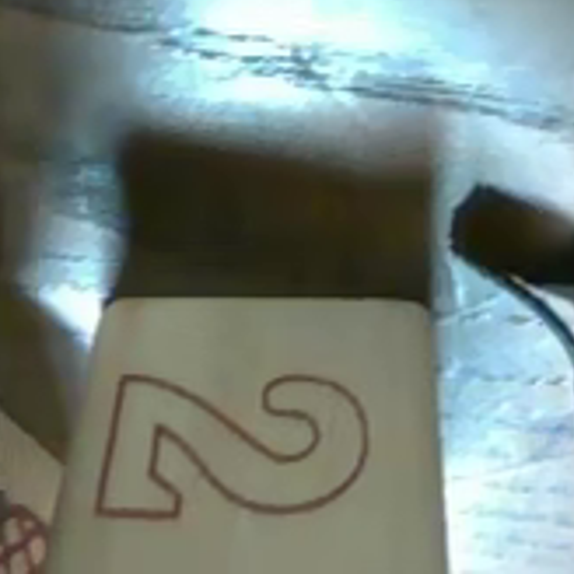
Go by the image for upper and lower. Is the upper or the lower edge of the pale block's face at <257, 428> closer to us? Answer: lower
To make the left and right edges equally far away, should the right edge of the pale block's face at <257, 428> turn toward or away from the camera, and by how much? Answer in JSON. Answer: {"turn": "away", "degrees": 3}
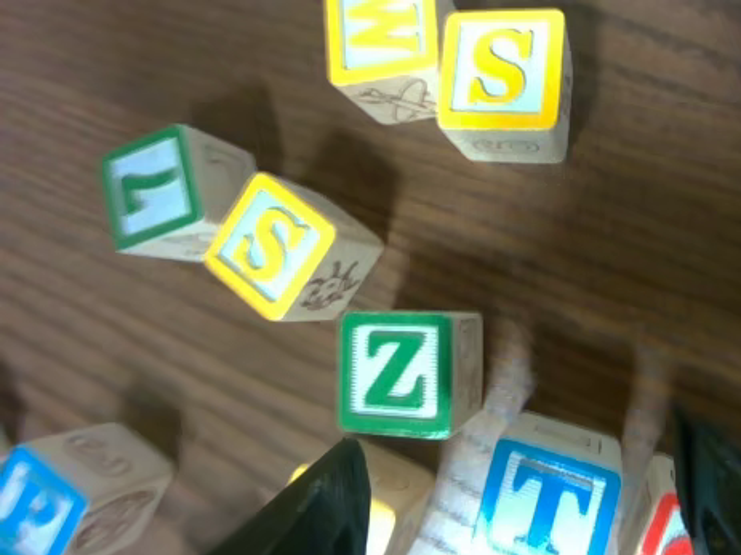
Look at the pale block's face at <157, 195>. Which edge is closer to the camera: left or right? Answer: right
